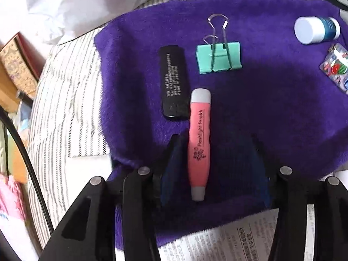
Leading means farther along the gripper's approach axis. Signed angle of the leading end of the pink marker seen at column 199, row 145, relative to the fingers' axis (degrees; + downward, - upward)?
-47
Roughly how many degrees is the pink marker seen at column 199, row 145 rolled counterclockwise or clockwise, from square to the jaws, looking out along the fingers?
0°
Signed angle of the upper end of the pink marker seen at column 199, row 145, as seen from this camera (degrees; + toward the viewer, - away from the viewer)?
-12
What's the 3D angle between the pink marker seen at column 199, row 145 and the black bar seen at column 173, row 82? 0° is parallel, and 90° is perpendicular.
12°
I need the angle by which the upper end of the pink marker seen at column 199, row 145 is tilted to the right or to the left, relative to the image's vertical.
to the right by 1°
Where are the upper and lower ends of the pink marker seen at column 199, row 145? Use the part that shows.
column 201, row 88 and column 198, row 201
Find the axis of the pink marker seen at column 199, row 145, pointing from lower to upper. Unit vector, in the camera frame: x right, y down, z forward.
(0.09, -0.96, 0.26)
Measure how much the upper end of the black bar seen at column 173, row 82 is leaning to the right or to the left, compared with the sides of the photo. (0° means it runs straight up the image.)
to the left by 6°
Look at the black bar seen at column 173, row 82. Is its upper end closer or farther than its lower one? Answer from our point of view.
farther
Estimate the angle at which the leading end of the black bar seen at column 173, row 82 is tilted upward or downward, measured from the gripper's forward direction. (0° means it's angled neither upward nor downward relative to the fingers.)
upward by 47°
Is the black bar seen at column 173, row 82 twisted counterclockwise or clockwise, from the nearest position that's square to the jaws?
counterclockwise
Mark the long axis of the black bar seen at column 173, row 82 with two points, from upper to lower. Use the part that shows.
column 170, row 45 and column 177, row 120
